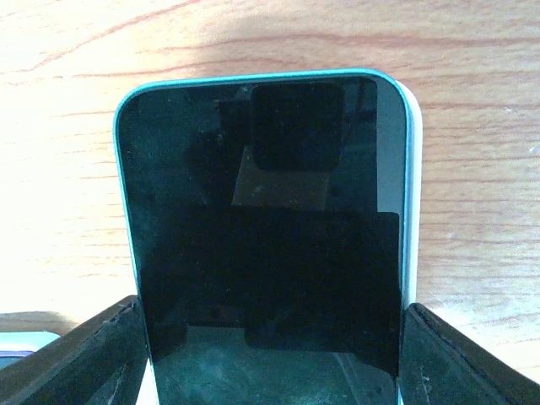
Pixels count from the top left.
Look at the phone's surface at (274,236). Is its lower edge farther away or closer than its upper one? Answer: Farther away.
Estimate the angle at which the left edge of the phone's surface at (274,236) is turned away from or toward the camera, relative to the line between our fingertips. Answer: 3 deg away.
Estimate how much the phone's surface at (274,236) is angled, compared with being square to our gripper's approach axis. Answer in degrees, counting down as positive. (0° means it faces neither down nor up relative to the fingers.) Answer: -17
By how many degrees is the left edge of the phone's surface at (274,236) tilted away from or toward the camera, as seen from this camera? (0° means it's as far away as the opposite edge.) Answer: 4 deg away.
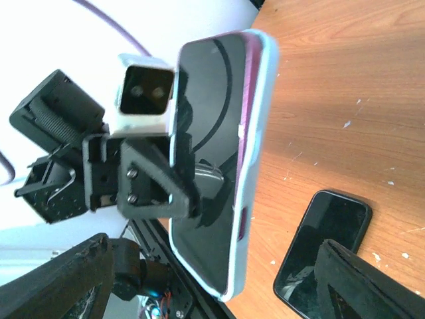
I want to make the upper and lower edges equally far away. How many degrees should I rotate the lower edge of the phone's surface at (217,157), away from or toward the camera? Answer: Turn it 7 deg toward the camera.
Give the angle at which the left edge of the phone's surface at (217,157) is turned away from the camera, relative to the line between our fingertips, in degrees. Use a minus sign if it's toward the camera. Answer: 54
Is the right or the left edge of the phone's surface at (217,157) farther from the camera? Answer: Left.
